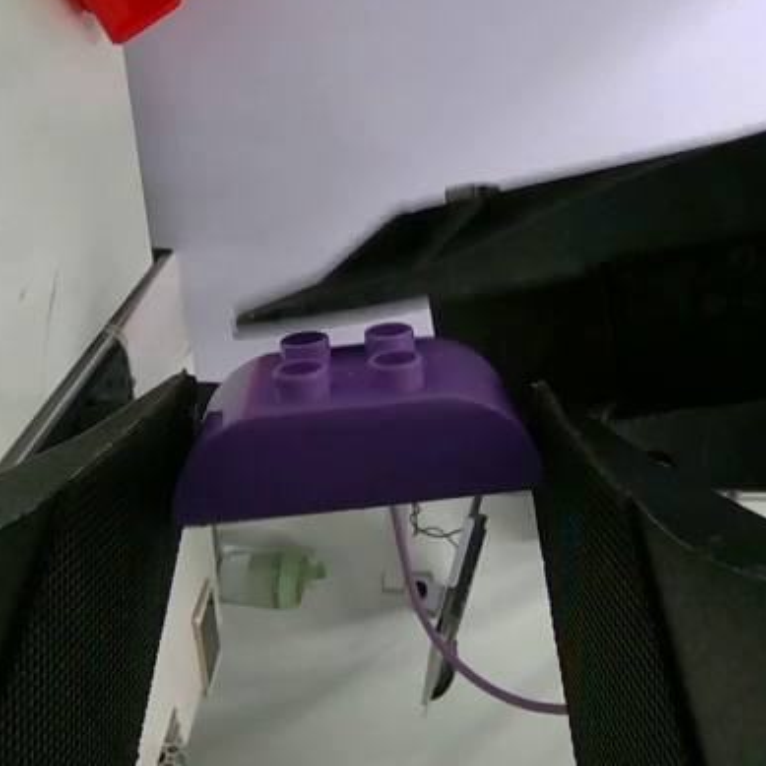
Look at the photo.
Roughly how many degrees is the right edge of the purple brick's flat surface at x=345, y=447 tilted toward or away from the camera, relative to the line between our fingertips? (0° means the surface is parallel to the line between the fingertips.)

away from the camera by 4 degrees

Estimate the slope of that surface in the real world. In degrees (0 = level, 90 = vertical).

85 degrees

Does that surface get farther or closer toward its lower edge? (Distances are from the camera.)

farther

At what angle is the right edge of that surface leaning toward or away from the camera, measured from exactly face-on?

0 degrees

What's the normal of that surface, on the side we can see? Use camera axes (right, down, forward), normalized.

x=0.05, y=0.34, z=-0.94

